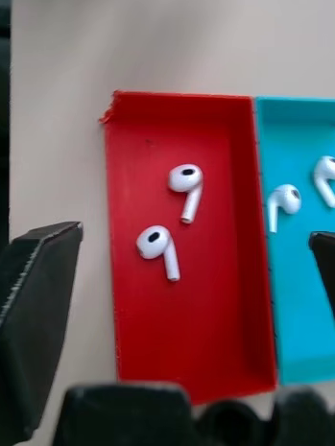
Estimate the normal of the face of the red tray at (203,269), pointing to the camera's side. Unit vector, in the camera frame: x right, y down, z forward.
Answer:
x=0.22, y=-0.10, z=-0.97
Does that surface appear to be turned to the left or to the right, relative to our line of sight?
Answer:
Right
